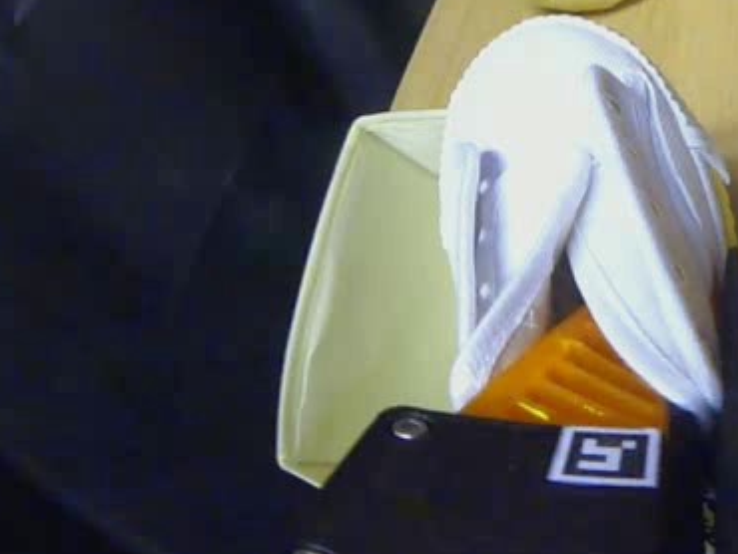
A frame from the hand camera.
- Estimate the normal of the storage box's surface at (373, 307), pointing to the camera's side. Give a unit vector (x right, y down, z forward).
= (0.61, 0.06, -0.79)
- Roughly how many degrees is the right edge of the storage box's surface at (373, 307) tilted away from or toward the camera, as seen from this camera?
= 38° away.
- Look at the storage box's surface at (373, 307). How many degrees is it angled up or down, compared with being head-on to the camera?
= 7° down.
